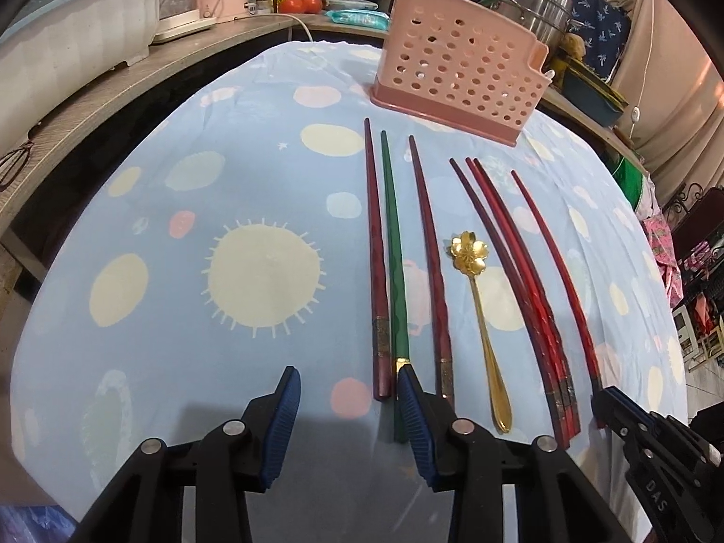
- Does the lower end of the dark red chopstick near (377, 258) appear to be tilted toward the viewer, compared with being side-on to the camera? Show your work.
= Ends: lower (382, 400); upper (366, 118)
Axis, upper to lower (right, down, forward): (0.02, 0.84, -0.53)
Result: yep
